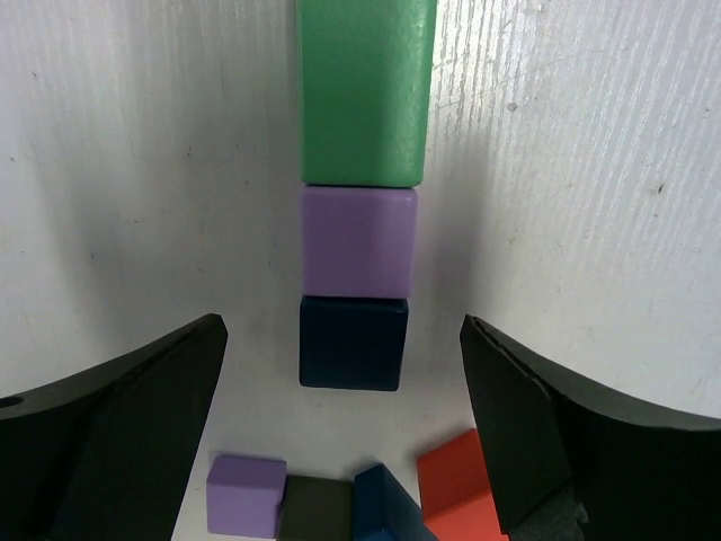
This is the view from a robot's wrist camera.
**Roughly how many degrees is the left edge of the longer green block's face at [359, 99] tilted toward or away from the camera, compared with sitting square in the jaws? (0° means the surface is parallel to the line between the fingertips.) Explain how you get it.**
Normal (right, down, forward): x=-0.01, y=0.41, z=-0.91
Line between the fingertips: x=1.00, y=0.01, z=0.00
Result: 0°

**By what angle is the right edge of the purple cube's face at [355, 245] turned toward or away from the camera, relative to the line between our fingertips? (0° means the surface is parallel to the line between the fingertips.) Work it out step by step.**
Normal (right, down, forward): x=-0.02, y=0.38, z=-0.92
Line between the fingertips: x=1.00, y=0.01, z=0.00
Result: toward by 1°

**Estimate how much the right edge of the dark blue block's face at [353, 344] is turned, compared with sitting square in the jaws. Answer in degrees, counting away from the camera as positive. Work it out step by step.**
Normal (right, down, forward): x=0.01, y=0.40, z=-0.92
Line between the fingertips: x=1.00, y=0.01, z=0.00
Result: 1

